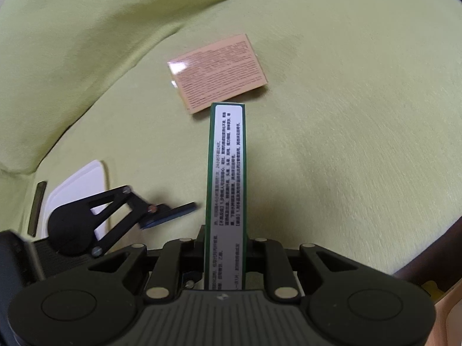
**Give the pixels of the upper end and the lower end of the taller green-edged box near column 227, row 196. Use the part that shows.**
column 229, row 102 and column 225, row 290

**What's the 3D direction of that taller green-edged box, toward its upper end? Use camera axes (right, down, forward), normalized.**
[0.01, -0.96, 0.27]

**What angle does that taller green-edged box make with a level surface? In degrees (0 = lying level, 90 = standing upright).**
6 deg

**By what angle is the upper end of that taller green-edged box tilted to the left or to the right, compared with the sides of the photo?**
To the right by 1 deg

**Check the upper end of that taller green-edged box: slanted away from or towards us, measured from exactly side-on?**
Away from us

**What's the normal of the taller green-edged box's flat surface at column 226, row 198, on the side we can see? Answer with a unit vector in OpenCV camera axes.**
[0.09, -0.27, -0.96]

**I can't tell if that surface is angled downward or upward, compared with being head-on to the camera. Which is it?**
Upward

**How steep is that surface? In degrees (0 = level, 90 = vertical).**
29 deg

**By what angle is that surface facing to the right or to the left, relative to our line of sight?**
To the right by 4 deg

